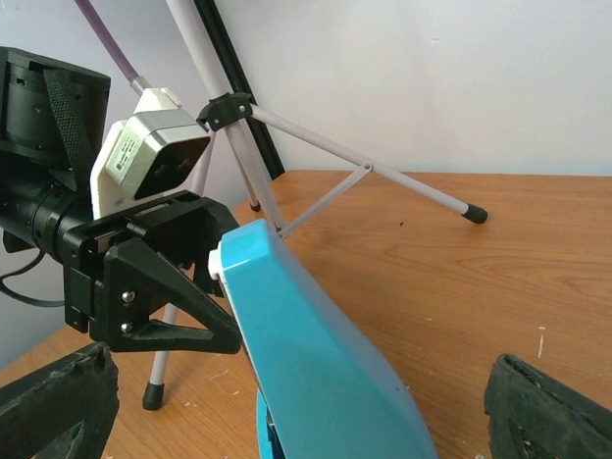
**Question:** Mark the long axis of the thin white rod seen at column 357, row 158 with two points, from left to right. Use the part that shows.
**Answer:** column 250, row 109 and column 467, row 209

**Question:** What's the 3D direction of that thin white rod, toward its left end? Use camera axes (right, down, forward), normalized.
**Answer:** x=-0.91, y=-0.39, z=-0.11

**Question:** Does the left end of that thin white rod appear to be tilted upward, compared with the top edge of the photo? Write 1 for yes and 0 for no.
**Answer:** 1

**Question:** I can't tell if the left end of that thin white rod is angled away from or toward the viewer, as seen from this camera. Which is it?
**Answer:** toward

